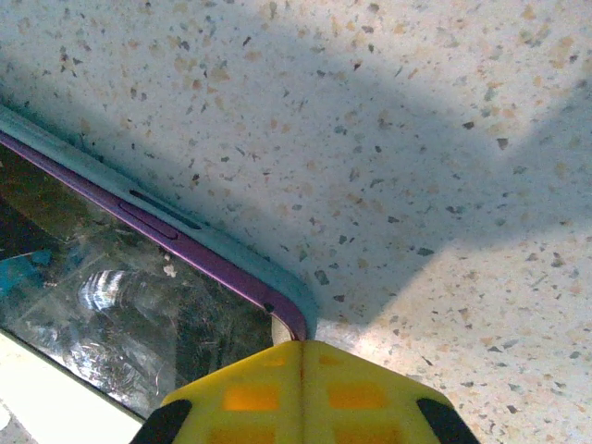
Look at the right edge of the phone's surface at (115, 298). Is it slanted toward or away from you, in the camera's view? toward me
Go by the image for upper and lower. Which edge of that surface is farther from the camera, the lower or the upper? the lower edge
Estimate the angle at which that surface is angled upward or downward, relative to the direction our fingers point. upward by 11 deg
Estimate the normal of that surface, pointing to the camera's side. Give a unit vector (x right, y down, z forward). [-0.22, 0.25, -0.95]
